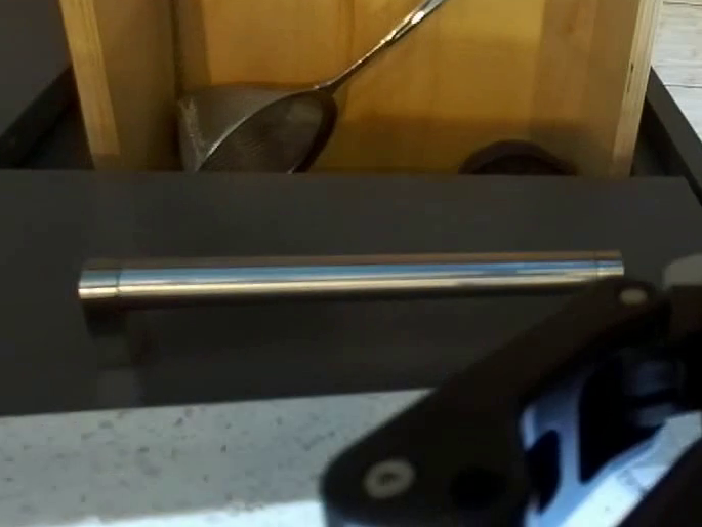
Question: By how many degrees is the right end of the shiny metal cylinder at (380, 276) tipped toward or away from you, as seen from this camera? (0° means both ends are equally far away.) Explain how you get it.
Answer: Ends: right (623, 269); left (79, 285)
Axis, left to right (right, down, forward): x=1.00, y=0.00, z=-0.01
Result: 2 degrees away from me

